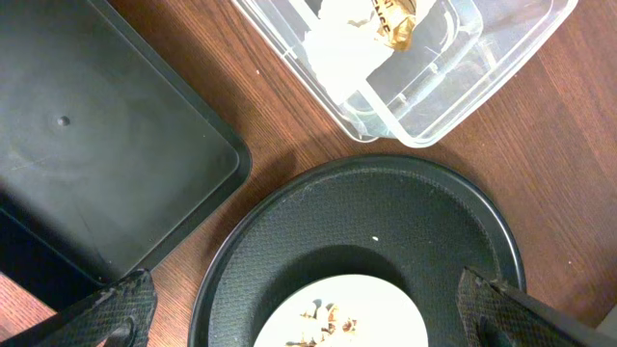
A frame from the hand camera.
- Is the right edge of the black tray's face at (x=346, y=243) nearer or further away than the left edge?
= further away
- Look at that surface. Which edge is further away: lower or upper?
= the lower edge
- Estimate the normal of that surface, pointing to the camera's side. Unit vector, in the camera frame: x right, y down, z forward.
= [0.22, 0.10, -0.97]
